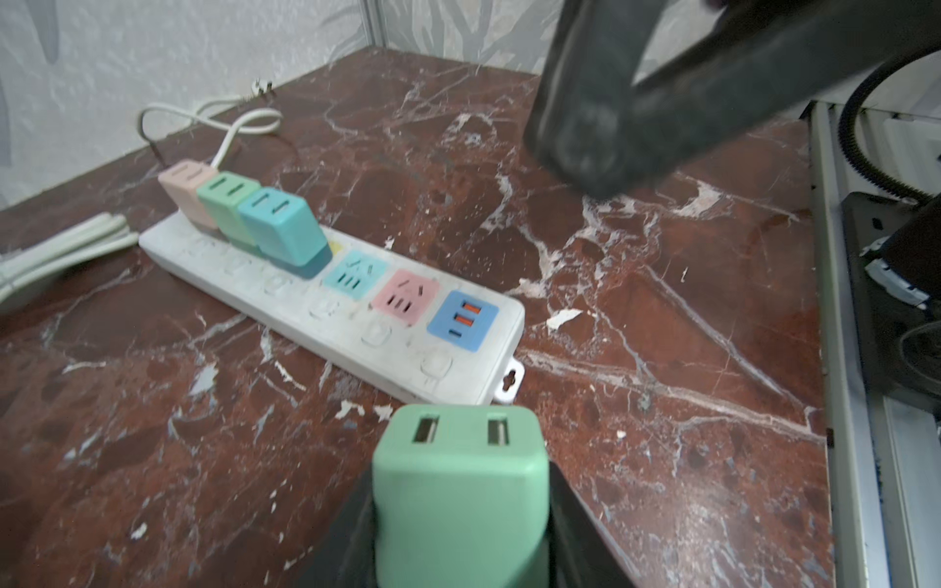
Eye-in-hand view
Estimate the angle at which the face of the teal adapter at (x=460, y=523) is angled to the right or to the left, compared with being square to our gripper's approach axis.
left by 4°
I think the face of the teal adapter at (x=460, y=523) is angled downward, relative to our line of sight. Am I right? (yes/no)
yes
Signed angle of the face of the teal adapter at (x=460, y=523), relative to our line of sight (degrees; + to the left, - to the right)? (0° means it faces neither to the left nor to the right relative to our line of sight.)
6
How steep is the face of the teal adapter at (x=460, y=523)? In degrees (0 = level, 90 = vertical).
46°
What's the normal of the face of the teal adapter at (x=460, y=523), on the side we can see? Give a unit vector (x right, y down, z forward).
(-0.05, 0.11, -0.99)
